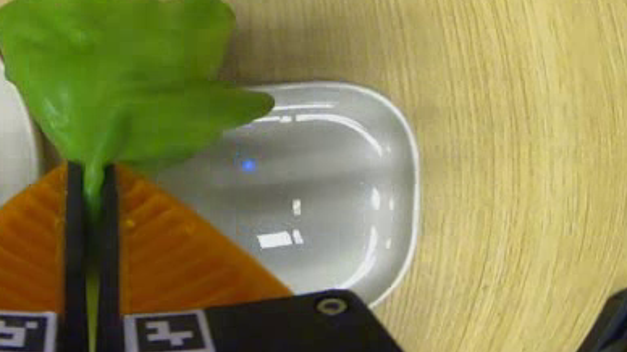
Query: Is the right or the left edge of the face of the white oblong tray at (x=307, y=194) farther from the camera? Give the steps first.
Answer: Normal (right, down, forward): [0.17, 0.11, -0.98]
Result: the right edge
